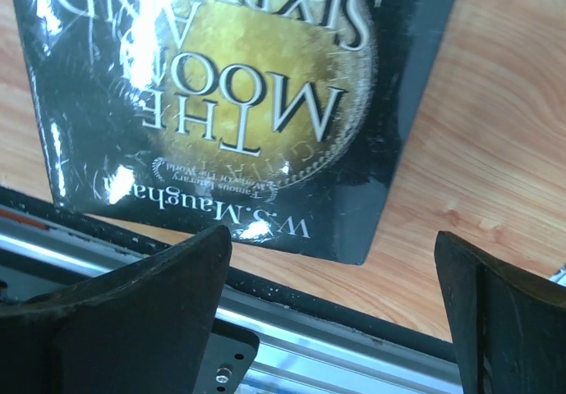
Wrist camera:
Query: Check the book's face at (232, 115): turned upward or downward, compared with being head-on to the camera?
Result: down
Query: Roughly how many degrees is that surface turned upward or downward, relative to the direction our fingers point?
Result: up by 21 deg
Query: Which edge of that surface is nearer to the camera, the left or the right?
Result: right
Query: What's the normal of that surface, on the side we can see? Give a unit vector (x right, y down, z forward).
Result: (-0.16, 0.50, -0.85)
